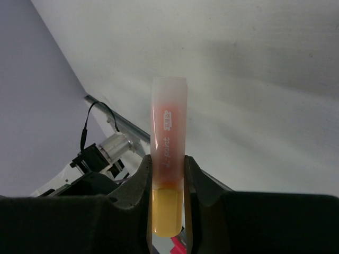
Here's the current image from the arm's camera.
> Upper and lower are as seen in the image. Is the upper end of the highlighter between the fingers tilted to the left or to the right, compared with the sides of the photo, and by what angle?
2° to the right.
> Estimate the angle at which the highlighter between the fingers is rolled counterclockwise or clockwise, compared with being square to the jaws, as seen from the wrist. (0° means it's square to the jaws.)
3° clockwise.
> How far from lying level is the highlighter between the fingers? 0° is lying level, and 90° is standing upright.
32°.
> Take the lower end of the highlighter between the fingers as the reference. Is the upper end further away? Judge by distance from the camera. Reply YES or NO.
NO
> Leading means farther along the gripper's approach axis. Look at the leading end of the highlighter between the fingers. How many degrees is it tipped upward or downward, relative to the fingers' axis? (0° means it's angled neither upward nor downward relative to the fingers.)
51° upward.
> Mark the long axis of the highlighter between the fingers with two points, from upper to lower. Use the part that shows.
[170, 77] and [165, 236]
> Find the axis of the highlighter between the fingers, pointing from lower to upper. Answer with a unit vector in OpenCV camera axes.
[0.03, -0.99, -0.15]
